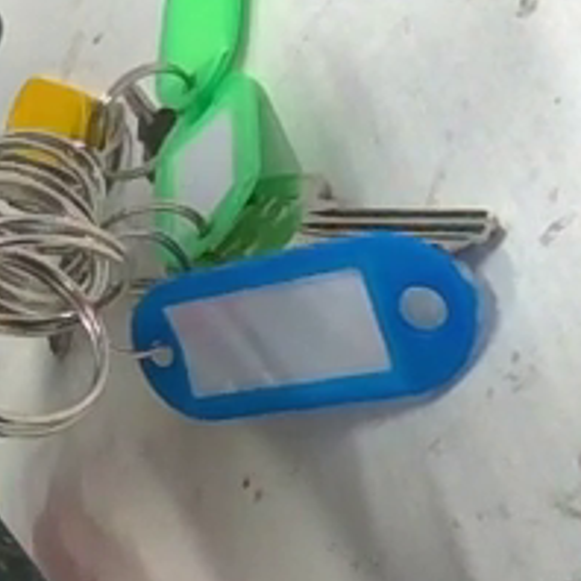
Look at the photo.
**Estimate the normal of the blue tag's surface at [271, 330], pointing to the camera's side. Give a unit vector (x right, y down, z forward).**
(-0.54, 0.34, -0.77)

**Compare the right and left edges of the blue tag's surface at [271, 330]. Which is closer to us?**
Right

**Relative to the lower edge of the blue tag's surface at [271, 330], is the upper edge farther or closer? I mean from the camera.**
Closer

